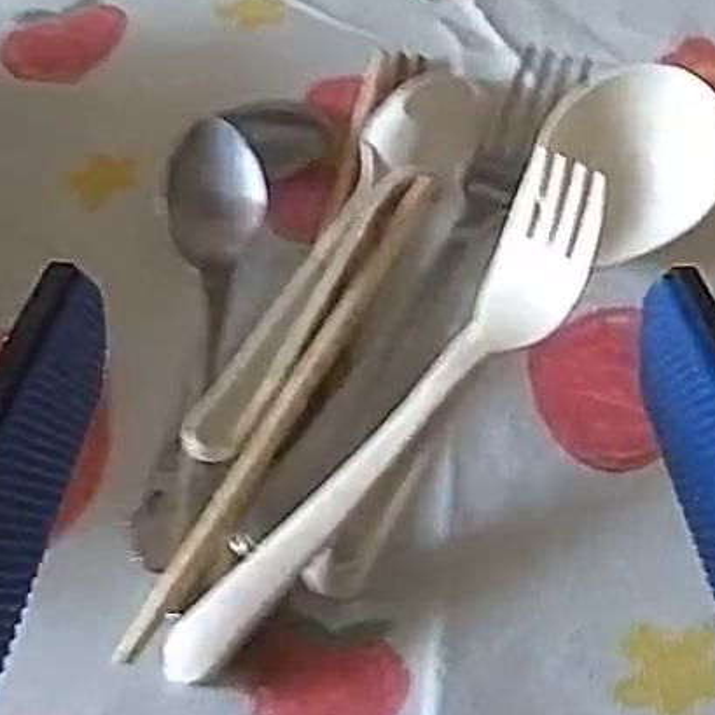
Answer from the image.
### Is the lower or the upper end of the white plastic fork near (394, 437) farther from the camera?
The upper end.

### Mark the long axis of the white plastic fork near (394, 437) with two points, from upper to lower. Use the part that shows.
(610, 184) and (165, 675)

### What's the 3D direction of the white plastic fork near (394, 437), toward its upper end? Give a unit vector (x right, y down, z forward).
[0.66, -0.73, 0.19]

